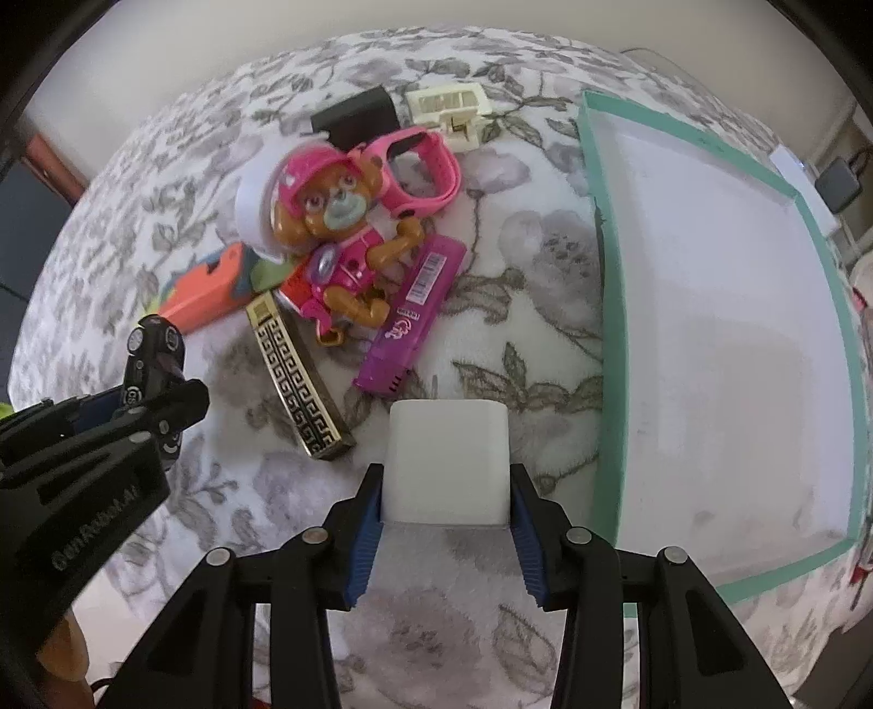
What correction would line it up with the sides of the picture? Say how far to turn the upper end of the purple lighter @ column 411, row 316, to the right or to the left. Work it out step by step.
Ends: upper column 455, row 238; lower column 371, row 395
Result: turn it 28 deg to the left
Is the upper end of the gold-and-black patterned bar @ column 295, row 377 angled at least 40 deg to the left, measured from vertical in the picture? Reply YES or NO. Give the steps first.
Ends: upper column 261, row 293; lower column 335, row 458
Result: NO
